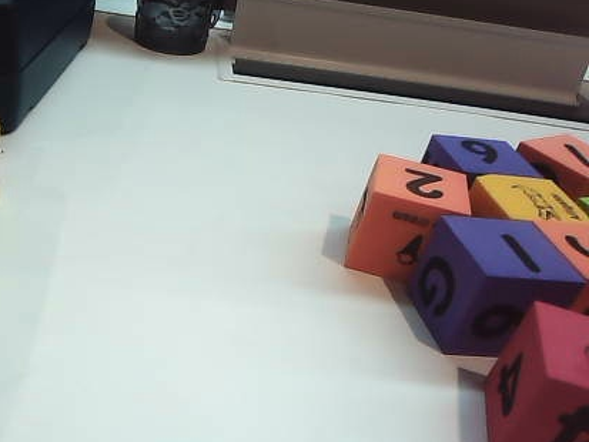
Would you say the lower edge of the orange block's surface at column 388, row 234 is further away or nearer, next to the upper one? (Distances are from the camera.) Further away
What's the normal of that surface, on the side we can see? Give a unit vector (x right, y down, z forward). (-0.13, 0.48, -0.87)
